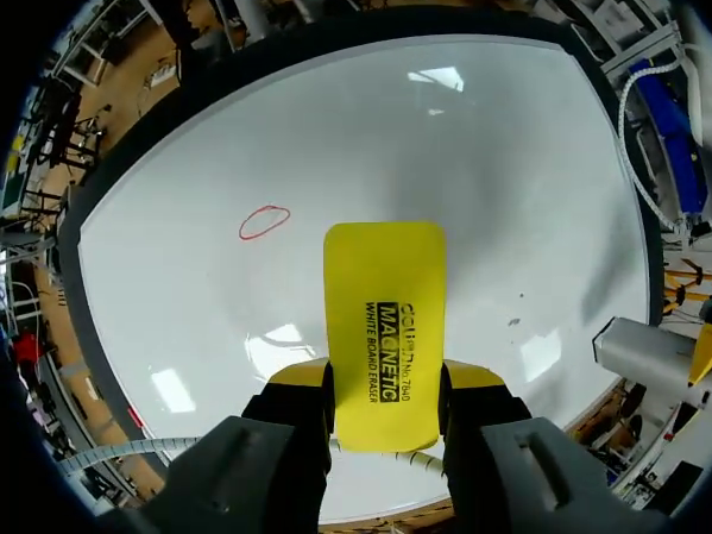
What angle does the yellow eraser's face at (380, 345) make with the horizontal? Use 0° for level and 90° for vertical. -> 7°
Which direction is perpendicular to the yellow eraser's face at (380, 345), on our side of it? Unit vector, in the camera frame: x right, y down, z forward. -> x=-0.11, y=-0.02, z=-0.99
